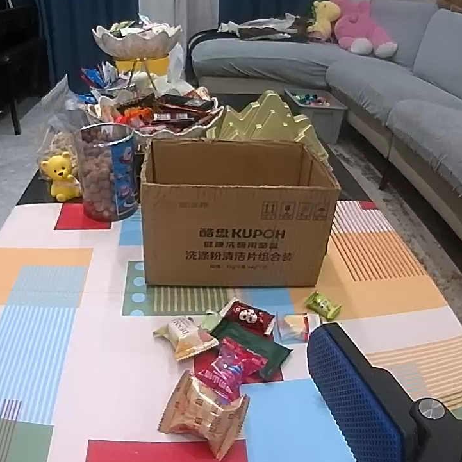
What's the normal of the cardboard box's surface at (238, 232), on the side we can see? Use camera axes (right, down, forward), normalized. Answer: x=0.08, y=0.57, z=-0.81
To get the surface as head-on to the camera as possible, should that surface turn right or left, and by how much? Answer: turn it 7 degrees left
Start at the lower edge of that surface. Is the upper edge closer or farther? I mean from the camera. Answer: closer
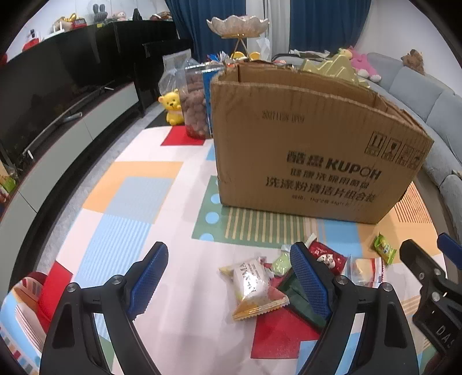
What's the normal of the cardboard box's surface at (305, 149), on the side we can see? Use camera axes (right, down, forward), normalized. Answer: x=-0.20, y=0.72, z=-0.66
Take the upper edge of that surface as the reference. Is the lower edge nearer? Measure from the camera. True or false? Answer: false
